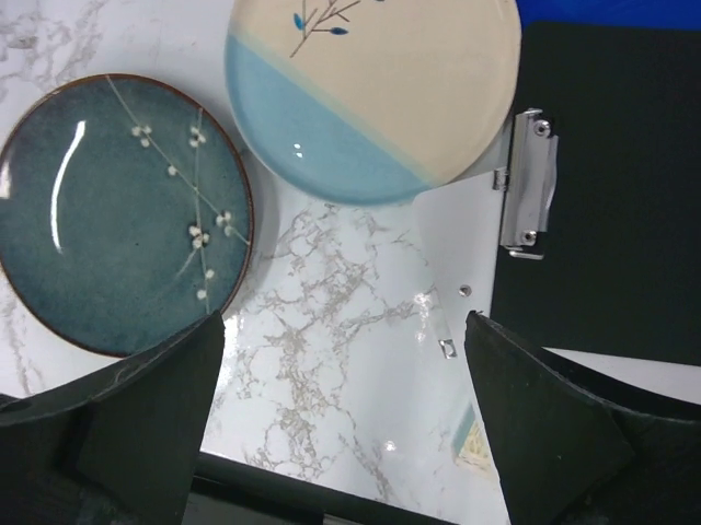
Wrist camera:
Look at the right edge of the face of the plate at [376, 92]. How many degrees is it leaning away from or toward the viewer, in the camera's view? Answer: 5 degrees toward
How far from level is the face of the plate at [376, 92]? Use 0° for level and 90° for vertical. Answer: 3 degrees
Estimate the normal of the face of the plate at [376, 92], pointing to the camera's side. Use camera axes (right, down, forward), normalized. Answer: [-0.14, 0.09, -0.99]
